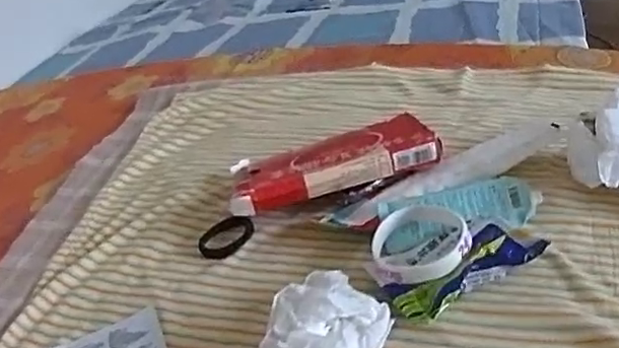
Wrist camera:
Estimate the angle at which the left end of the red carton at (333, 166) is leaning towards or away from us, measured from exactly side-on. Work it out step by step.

Ends: left (227, 199); right (439, 135)
Axis, right to left (right, down, forward): x=-0.95, y=0.29, z=-0.11
Result: towards us by 9 degrees

